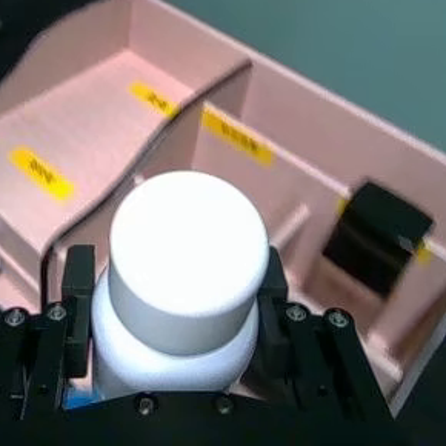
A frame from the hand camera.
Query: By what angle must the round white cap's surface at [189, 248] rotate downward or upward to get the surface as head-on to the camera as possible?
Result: Turn it downward by 33°
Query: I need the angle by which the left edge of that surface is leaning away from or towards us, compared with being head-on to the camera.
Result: Towards us by 6°
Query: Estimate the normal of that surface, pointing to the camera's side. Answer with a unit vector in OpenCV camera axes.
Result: (0.12, -0.58, -0.81)
